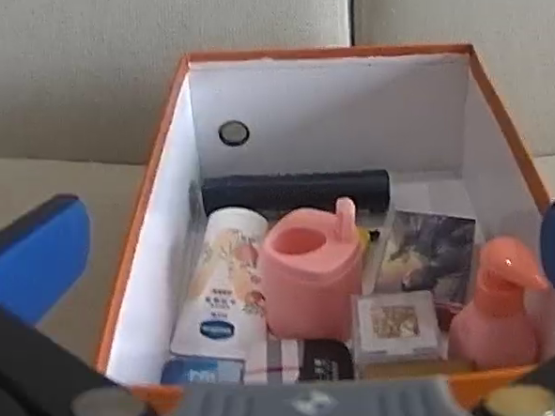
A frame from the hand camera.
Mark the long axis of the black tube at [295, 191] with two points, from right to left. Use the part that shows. [389, 186] and [201, 193]
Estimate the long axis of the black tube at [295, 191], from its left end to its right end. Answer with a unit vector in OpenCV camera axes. x=0.99, y=-0.03, z=-0.16
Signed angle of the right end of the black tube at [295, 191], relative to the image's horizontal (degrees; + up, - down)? 2
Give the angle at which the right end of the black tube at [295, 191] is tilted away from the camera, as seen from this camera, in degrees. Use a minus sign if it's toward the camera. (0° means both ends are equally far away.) -8
